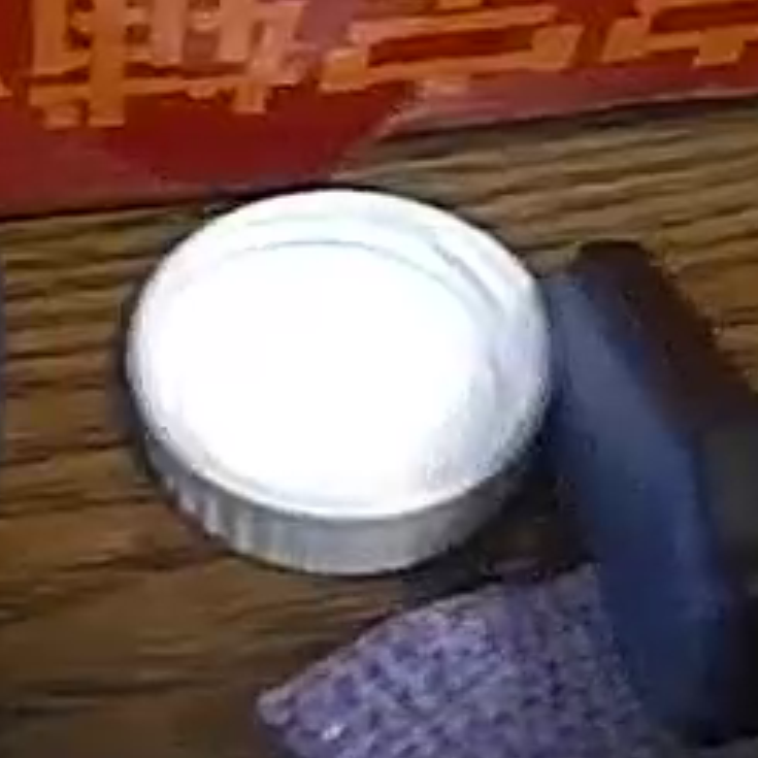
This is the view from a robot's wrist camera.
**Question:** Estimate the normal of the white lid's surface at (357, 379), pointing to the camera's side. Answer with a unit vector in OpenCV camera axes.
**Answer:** [-0.01, -0.47, -0.88]

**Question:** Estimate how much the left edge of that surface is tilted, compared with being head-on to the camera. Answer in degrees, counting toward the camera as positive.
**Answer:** -1

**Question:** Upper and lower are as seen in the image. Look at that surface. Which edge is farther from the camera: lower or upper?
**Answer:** The upper edge.

